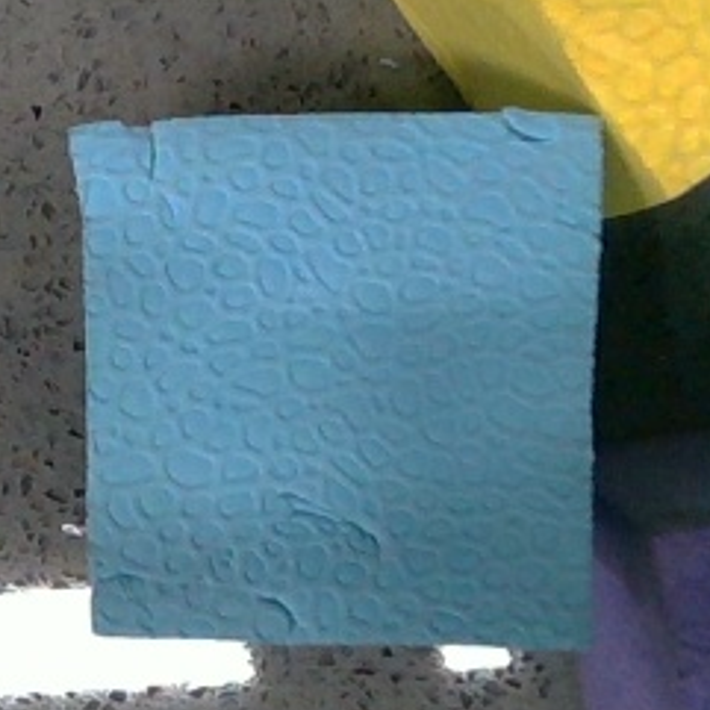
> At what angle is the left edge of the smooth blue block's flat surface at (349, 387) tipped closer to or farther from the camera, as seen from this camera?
1° closer.
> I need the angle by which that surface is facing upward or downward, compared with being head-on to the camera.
6° down.
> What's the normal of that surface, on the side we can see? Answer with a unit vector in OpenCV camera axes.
x=0.02, y=0.07, z=-1.00
